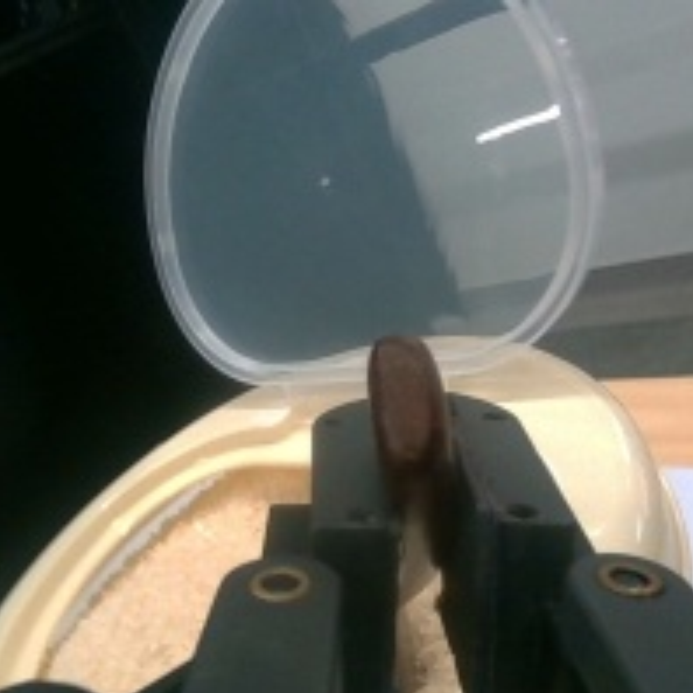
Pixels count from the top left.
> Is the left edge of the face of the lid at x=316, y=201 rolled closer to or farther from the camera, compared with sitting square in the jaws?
Farther
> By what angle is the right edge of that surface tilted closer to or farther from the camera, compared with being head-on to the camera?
Closer by 38°
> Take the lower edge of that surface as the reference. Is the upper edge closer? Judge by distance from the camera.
Yes
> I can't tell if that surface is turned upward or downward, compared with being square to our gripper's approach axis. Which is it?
Down
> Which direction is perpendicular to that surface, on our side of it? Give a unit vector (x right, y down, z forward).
x=-0.58, y=0.29, z=-0.76
